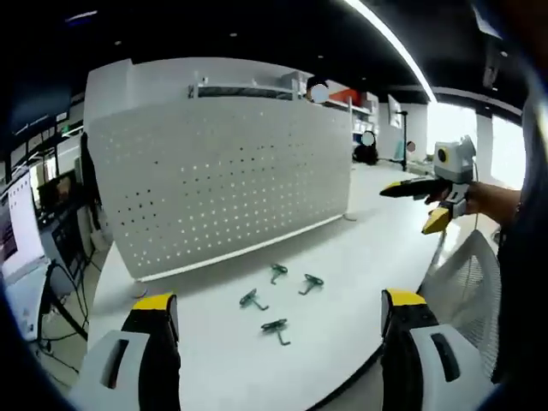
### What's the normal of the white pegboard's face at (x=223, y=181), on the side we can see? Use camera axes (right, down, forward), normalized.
[0.52, 0.29, -0.80]

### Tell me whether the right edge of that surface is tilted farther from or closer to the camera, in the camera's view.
Farther

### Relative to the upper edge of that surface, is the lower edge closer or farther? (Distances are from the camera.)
Farther

